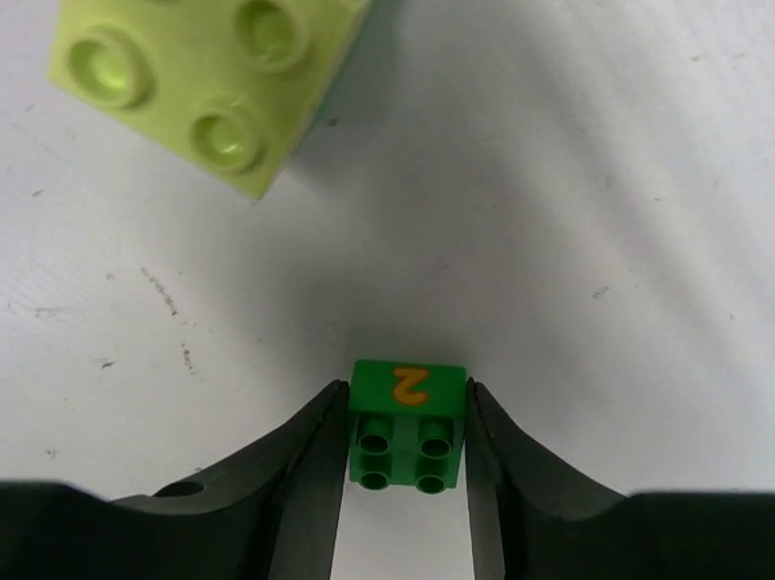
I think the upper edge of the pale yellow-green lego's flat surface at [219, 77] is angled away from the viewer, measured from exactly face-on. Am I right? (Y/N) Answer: N
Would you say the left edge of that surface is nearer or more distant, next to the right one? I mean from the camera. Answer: more distant
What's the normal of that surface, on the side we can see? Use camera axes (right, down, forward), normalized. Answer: [-0.14, 0.52, -0.84]
